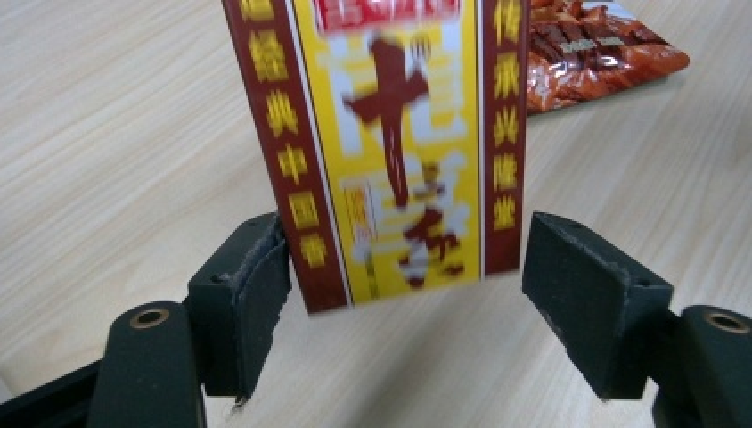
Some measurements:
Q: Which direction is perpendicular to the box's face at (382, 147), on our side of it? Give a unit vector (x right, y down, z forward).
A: x=0.08, y=0.36, z=-0.93
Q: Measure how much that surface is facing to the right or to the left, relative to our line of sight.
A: Right by 6 deg.
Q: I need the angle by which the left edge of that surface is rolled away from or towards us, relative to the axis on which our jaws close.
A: Towards by 5 deg.
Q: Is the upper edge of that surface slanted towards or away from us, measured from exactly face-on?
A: Towards.
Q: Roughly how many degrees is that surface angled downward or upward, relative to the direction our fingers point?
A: Down by 4 deg.
